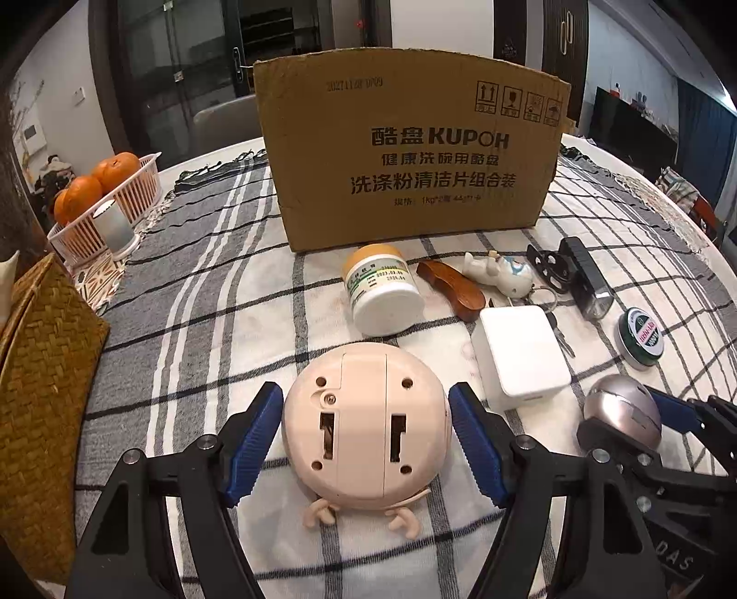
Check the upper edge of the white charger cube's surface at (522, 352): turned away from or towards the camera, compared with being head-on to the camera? Away
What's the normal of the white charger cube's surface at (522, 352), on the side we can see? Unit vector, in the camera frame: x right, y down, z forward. [-0.05, -0.65, -0.75]
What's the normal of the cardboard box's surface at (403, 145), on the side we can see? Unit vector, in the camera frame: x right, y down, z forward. [0.18, 0.75, -0.64]
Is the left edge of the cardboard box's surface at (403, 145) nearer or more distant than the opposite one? Nearer
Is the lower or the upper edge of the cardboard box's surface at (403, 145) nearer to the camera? Upper
